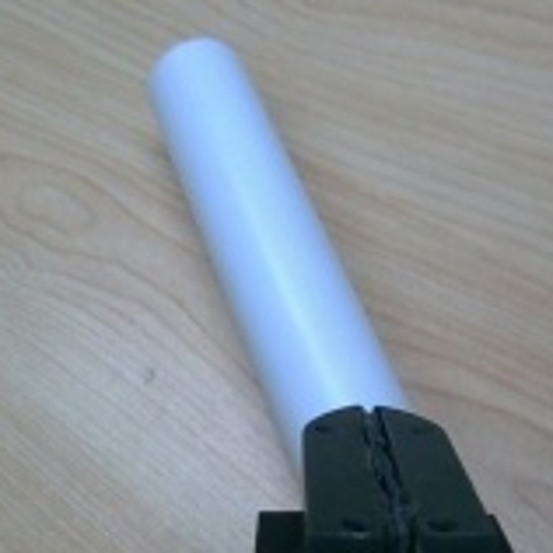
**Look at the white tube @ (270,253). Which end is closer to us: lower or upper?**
Lower.

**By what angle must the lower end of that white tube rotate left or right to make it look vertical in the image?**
Turn it left by 24 degrees.

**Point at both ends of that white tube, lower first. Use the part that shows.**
(353,440) and (177,44)

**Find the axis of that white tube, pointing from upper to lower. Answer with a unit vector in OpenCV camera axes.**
(0.33, 0.74, -0.58)

